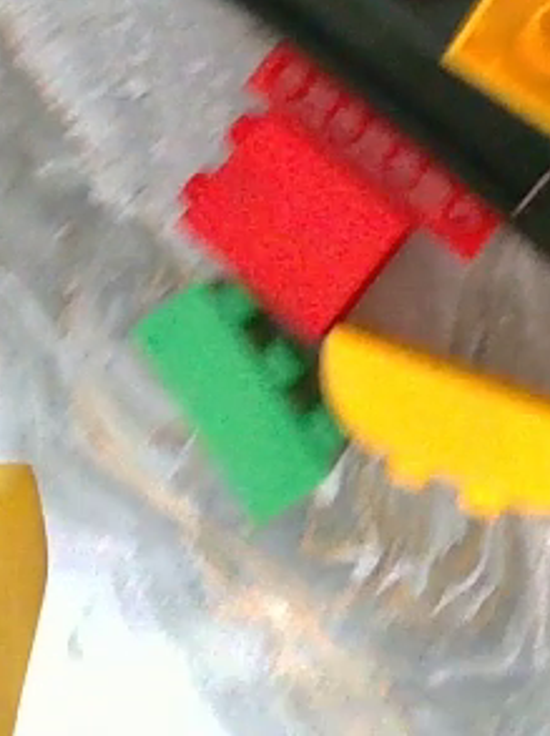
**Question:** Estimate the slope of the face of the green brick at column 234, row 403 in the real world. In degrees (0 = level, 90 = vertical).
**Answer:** 0 degrees

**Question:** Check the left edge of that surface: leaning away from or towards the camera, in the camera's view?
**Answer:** away

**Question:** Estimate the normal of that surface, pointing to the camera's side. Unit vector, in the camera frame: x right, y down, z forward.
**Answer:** x=-0.20, y=0.10, z=-0.97

